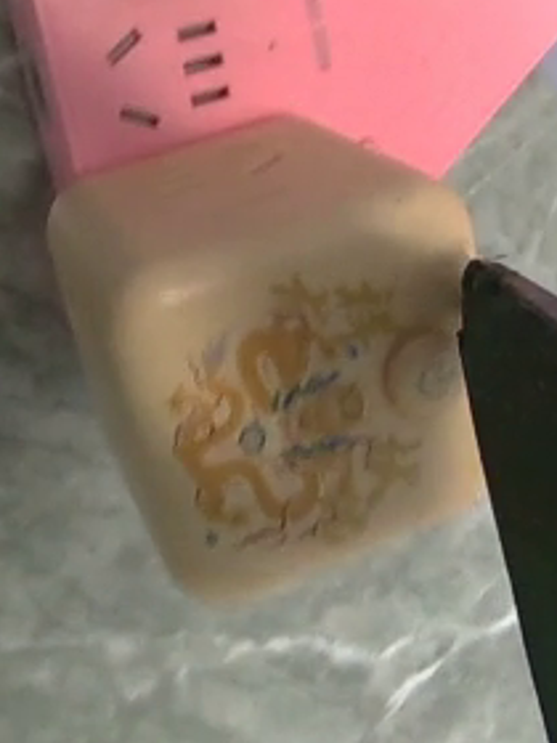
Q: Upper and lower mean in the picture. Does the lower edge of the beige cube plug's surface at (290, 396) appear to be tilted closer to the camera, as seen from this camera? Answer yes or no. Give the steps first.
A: Normal (right, down, forward): x=0.33, y=0.31, z=-0.89
Result: No
